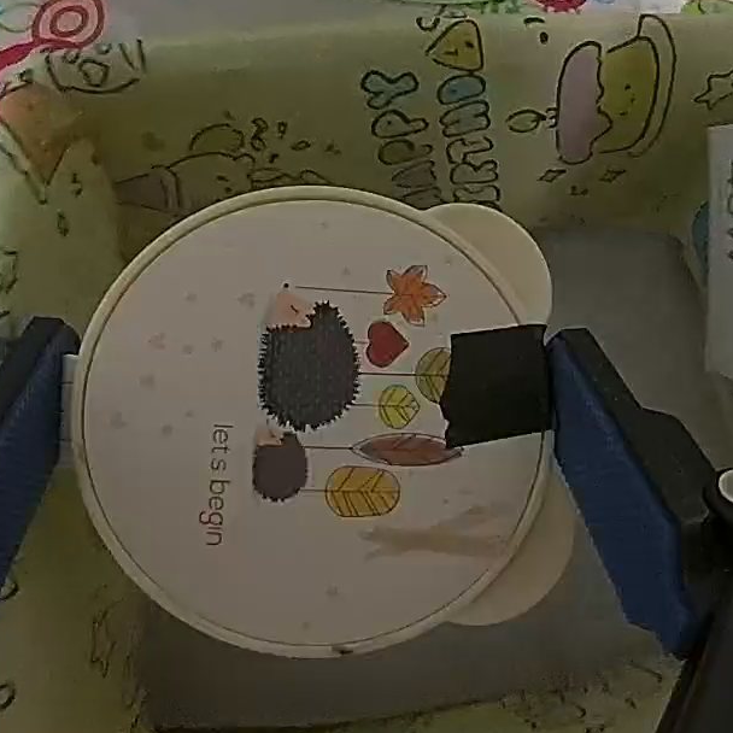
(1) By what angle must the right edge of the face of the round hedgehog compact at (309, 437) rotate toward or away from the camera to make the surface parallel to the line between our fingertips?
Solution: turn it toward the camera by 4 deg
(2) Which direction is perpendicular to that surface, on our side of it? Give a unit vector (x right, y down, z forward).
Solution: [0.16, -0.18, -0.97]
